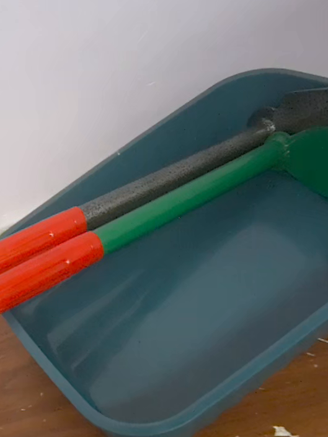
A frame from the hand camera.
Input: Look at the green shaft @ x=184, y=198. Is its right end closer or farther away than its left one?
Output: farther away
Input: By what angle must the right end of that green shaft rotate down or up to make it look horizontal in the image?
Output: turn it down by 27 deg
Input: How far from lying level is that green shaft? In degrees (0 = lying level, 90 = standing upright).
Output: 11 deg
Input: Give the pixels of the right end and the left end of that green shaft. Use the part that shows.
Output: x=287, y=145 and x=99, y=243
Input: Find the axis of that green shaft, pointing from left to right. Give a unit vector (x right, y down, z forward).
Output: (0.72, -0.34, 0.61)
